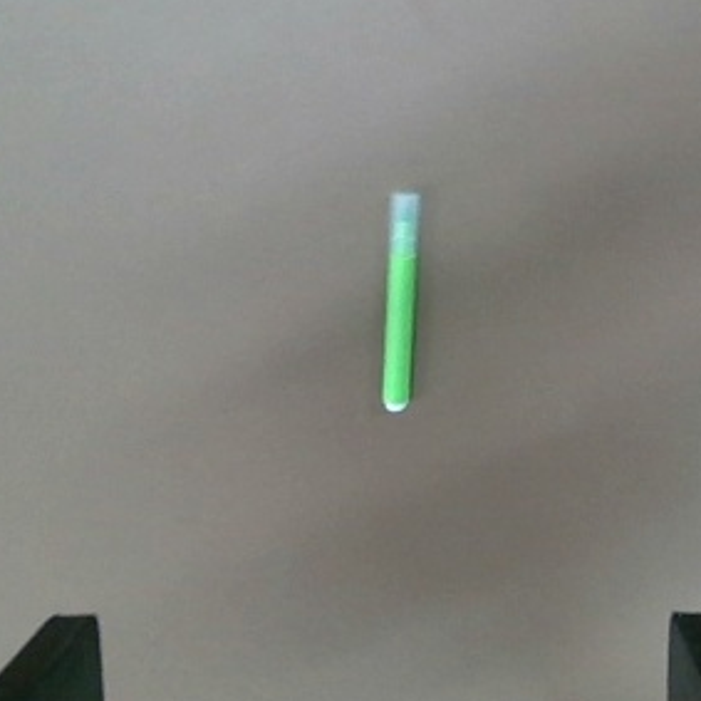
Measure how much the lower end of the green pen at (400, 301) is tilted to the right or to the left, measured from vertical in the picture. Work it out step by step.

Ends: lower (394, 412); upper (406, 191)
Result: To the left by 3°.

